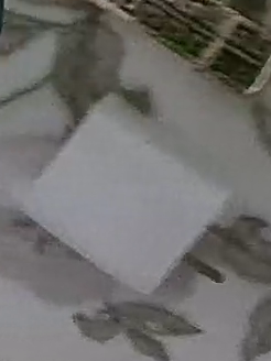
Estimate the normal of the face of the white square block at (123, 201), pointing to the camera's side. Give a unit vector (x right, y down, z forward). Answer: (-0.05, 0.21, -0.98)
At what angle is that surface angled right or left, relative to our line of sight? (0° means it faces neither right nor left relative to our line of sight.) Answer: 4° left
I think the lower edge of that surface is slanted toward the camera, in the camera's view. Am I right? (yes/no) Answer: no
